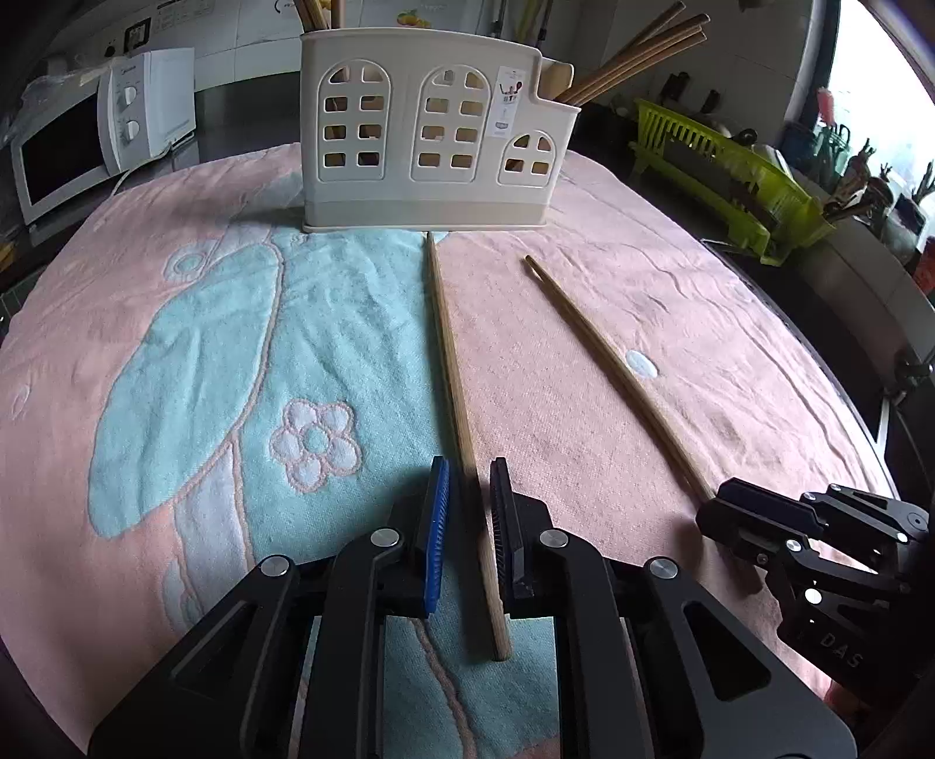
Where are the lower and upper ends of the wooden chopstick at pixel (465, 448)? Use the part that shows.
(505, 660) and (429, 232)

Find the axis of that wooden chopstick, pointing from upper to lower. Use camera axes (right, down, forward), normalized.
x=0.16, y=0.79, z=-0.59

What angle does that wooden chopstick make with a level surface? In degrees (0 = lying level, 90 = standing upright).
1°

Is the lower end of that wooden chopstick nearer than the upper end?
yes

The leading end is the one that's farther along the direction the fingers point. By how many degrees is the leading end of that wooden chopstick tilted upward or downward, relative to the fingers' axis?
up by 38°

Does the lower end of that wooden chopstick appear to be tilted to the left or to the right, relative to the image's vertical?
right

